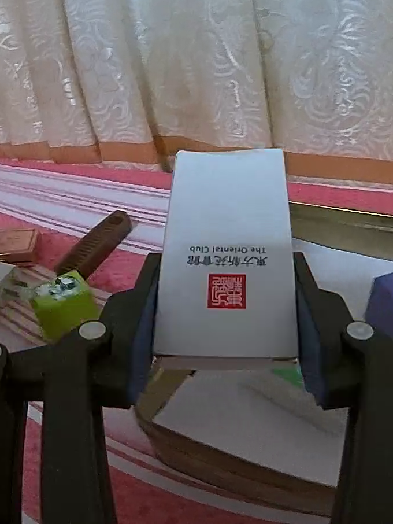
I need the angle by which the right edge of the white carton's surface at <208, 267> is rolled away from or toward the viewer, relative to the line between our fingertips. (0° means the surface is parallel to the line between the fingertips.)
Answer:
6° toward
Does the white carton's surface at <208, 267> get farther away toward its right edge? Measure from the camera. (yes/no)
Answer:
no
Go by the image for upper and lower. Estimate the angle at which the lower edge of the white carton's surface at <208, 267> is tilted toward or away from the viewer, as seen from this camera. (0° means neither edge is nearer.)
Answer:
22° toward
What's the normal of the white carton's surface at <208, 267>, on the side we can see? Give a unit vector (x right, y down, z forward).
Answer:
(-0.17, -0.38, -0.91)
